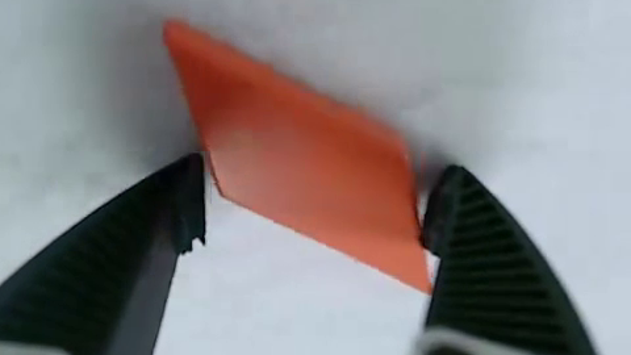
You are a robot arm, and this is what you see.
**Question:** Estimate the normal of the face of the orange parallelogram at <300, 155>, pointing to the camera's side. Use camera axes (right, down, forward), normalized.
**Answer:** [0.14, 0.59, -0.79]

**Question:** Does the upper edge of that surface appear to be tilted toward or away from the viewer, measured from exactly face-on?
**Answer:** Toward the viewer

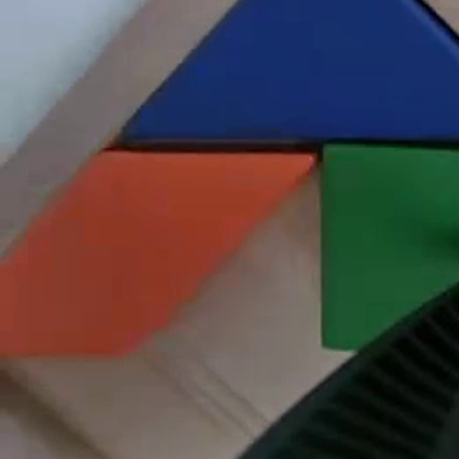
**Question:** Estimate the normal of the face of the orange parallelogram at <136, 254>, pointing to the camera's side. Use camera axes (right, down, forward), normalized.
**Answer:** [-0.30, 0.36, -0.88]

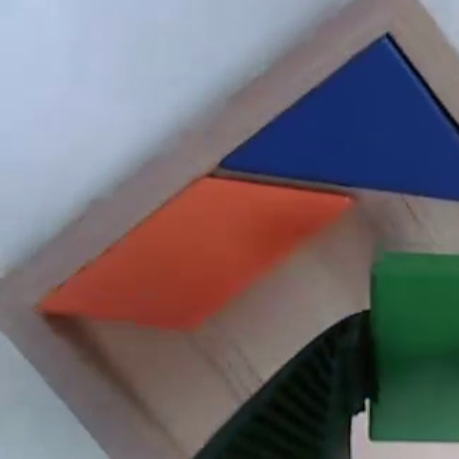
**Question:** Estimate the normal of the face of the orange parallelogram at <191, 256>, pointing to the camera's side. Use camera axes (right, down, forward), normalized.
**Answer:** [-0.20, 0.14, -0.97]

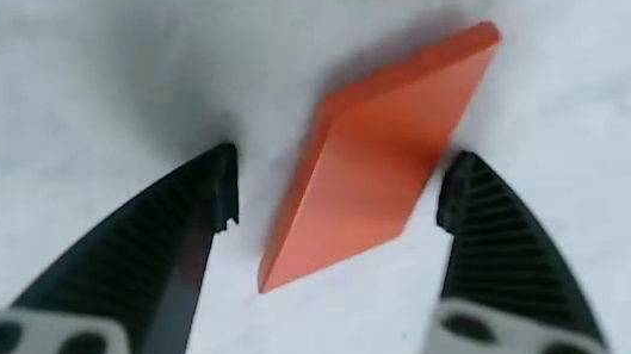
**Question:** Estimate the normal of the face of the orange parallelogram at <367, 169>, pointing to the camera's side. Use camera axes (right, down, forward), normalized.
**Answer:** [0.21, 0.64, -0.74]

